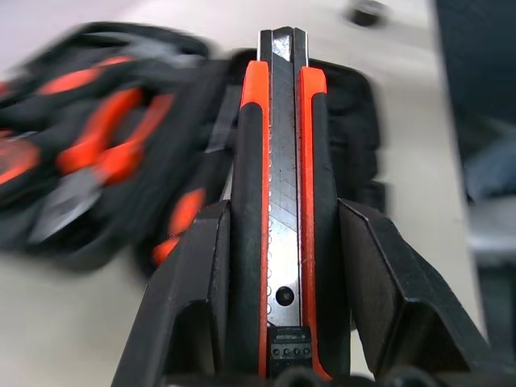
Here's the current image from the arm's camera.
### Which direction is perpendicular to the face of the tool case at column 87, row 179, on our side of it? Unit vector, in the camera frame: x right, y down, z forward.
(0.07, -0.61, -0.79)

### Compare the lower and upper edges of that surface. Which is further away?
upper

